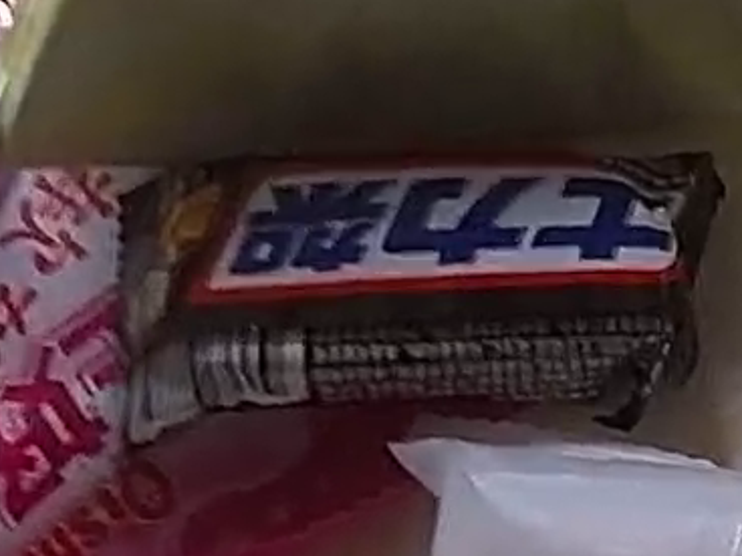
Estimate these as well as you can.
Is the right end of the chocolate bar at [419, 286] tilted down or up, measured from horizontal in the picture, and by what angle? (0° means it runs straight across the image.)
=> 2 deg down
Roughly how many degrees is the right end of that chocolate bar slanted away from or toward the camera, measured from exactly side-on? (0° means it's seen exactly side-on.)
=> 6 deg toward the camera
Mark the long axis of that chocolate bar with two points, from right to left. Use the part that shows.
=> [721, 299] and [118, 282]
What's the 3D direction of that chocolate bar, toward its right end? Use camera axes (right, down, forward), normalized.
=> (0.99, 0.03, -0.13)
